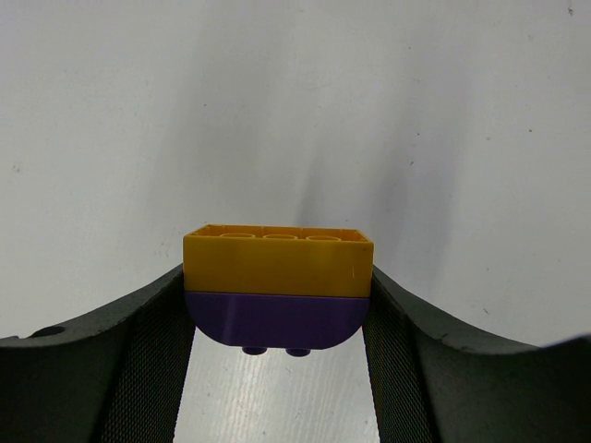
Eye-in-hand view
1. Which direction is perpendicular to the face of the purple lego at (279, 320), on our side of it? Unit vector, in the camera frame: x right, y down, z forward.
x=-0.01, y=0.23, z=-0.97
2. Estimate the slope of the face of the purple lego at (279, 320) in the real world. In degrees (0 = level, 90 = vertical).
20°
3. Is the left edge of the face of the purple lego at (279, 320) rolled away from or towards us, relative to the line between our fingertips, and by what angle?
0°
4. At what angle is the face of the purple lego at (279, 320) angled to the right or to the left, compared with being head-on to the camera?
4° left
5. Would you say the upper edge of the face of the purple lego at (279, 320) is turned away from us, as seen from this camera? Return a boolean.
false
